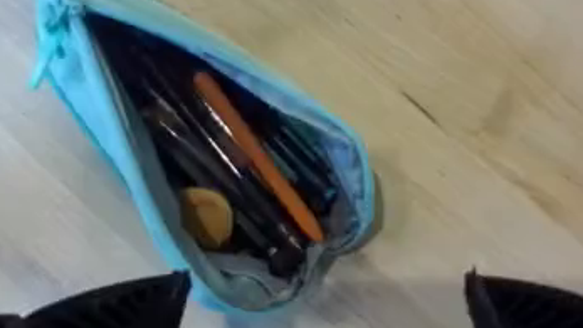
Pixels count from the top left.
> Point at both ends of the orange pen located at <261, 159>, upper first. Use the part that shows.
<197, 73> and <321, 241>
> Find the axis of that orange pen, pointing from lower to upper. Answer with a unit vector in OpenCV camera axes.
(-0.59, -0.80, 0.10)
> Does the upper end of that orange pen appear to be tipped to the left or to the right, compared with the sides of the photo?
Left
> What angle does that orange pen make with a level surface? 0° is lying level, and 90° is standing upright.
6°
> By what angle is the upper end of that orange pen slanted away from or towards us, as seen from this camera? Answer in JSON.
{"direction": "away", "degrees": 8}
